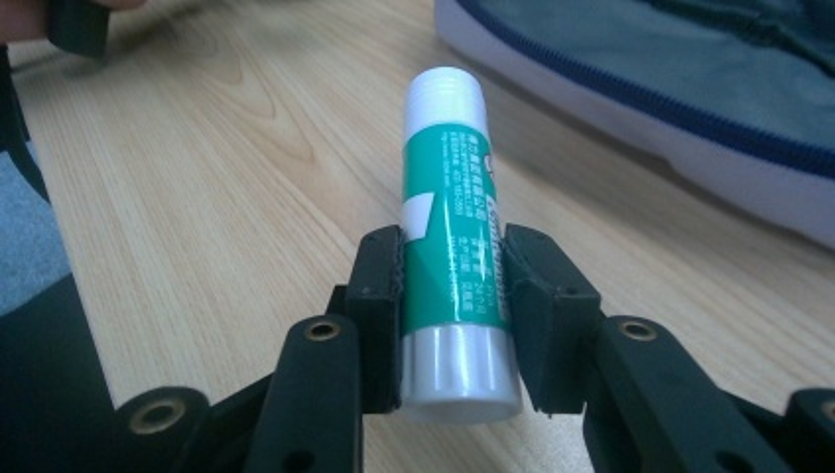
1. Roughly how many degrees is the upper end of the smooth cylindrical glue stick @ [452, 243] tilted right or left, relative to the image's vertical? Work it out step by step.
Ends: upper [440, 67]; lower [464, 421]
Result: left by 4 deg
